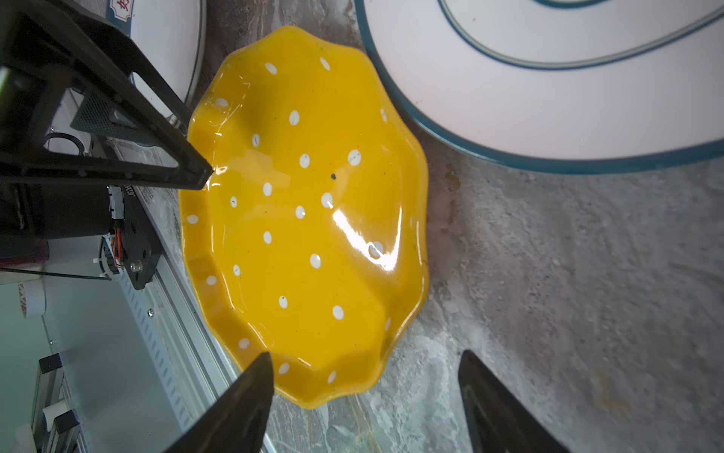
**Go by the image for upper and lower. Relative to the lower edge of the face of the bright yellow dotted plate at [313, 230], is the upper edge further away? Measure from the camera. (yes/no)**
No.

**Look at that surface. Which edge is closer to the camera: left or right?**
The right edge.

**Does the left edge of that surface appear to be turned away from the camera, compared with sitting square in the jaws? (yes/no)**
Yes.

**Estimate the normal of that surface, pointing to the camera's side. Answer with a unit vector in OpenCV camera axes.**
(-0.51, 0.11, -0.85)

